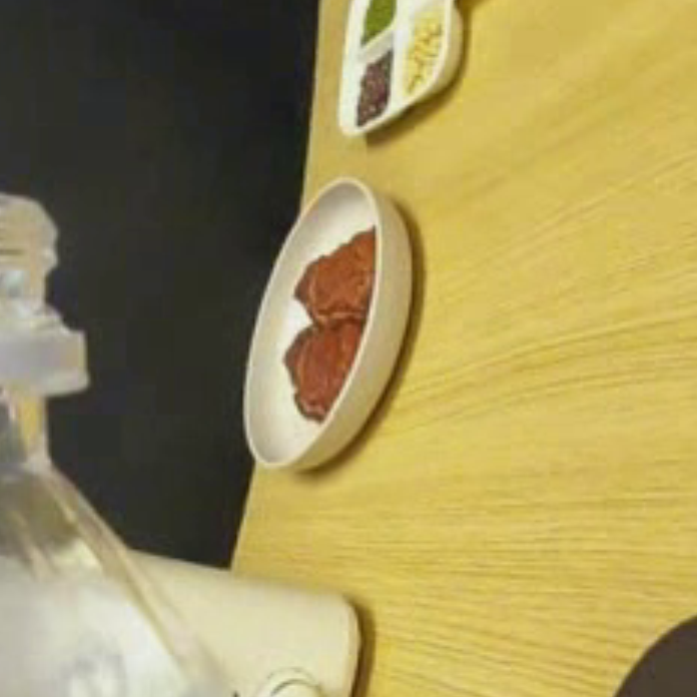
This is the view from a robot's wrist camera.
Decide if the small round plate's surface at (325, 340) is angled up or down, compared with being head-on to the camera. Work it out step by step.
Normal (right, down, forward): [-0.88, -0.36, -0.33]
Result: up
